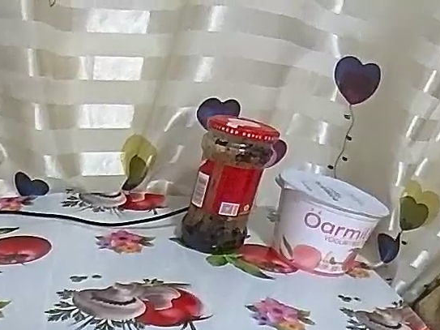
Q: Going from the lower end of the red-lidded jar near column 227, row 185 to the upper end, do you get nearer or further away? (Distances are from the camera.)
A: nearer
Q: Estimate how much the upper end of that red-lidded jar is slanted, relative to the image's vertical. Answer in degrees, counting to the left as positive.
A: -17
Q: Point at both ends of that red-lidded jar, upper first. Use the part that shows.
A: column 249, row 119 and column 207, row 253
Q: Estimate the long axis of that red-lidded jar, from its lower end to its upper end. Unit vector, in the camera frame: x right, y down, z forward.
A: x=0.24, y=-0.94, z=-0.25
